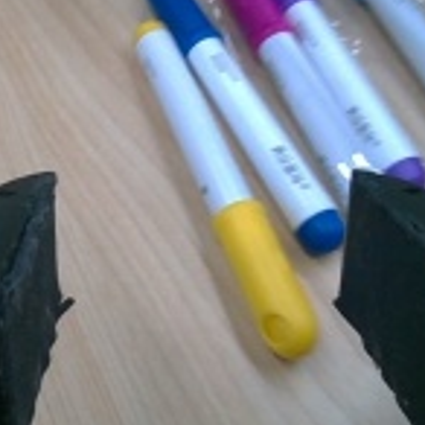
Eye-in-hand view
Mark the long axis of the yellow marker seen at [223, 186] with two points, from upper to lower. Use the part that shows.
[146, 23] and [302, 354]
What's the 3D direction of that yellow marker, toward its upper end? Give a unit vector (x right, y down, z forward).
(-0.36, -0.80, 0.48)
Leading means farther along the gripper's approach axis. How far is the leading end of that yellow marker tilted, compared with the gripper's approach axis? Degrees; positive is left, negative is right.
22
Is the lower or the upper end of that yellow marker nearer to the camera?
the lower end
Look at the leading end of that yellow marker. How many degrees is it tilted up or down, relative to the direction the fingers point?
up by 37°
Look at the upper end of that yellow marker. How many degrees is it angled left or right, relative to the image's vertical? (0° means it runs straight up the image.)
left by 25°
